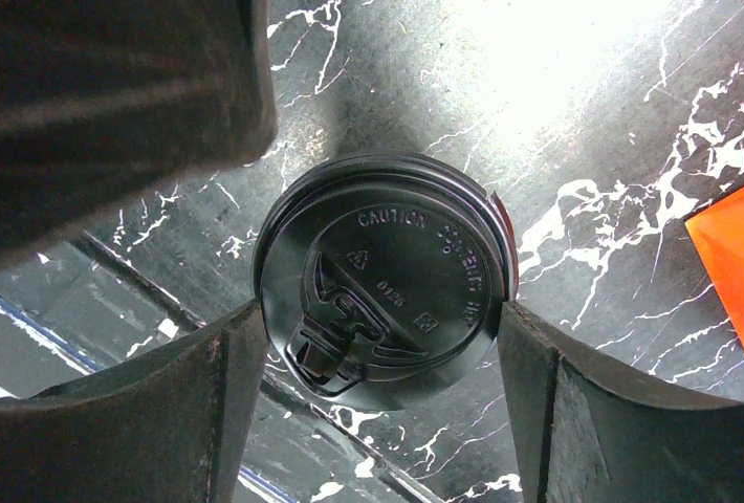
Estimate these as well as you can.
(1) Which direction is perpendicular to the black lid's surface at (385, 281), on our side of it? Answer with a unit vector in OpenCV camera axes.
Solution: [-0.10, 0.36, -0.93]
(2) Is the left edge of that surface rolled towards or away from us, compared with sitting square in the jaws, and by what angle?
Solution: Away by 3 deg
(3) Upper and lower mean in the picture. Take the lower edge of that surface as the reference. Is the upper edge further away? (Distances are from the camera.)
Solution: No
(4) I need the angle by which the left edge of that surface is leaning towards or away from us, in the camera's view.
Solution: Away by 5 deg
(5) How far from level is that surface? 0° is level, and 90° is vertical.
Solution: 4 deg
